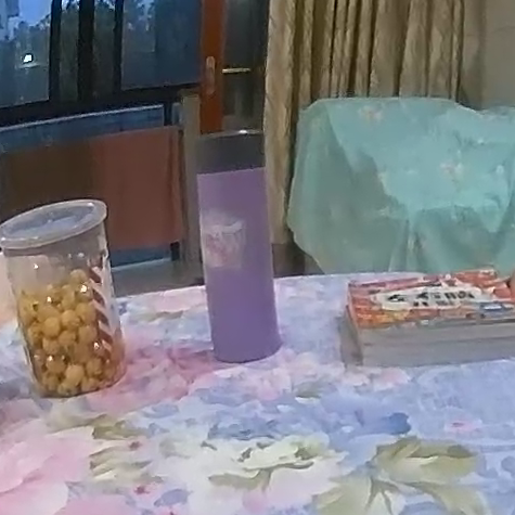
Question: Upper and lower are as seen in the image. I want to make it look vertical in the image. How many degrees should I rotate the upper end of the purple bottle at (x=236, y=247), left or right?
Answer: turn it right by 5 degrees

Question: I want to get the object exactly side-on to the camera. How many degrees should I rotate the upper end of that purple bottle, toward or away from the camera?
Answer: turn it away from the camera by 7 degrees

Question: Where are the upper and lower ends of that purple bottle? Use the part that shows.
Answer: (x=229, y=132) and (x=249, y=362)

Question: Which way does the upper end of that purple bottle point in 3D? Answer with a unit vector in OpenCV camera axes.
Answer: (-0.11, -0.98, -0.14)

